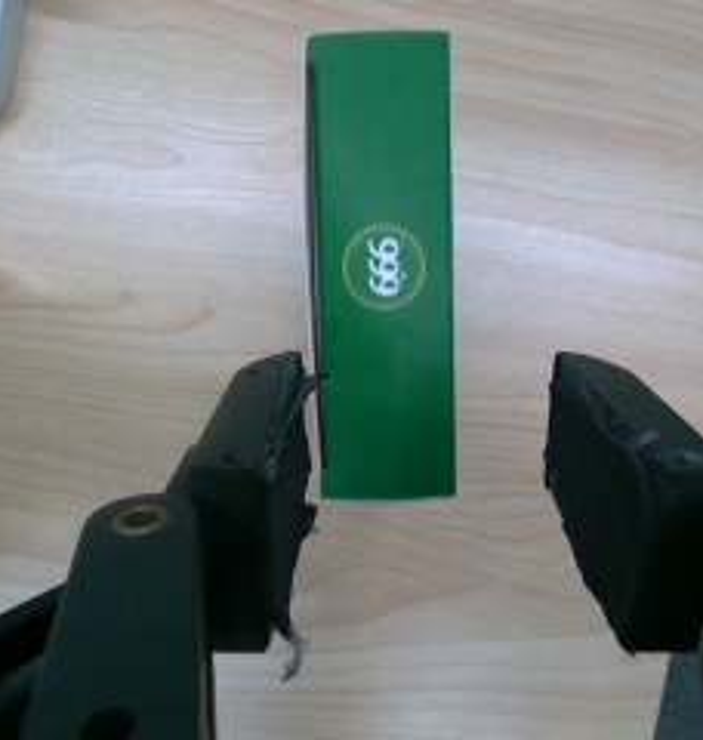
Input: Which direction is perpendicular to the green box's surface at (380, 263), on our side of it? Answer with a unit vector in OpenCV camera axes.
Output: [-0.06, 0.06, -1.00]
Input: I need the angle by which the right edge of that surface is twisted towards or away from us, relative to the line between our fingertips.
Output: Towards by 2 degrees
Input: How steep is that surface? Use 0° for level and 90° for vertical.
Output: 2 degrees
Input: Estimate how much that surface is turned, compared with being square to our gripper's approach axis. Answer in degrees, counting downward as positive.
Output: -15
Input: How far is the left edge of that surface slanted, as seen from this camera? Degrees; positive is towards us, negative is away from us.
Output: -1
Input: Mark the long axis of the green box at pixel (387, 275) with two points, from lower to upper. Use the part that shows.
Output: (396, 498) and (376, 32)
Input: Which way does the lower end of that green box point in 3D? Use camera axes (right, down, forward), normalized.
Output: [0.05, 1.00, 0.06]
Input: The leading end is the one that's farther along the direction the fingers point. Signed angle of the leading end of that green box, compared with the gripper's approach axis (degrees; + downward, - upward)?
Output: -75
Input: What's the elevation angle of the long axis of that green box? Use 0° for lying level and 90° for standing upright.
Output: 0 degrees
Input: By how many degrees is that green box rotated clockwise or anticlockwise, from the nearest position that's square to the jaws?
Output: Anticlockwise by 3 degrees
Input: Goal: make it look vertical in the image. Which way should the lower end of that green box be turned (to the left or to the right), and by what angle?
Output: Turn it left by 2 degrees
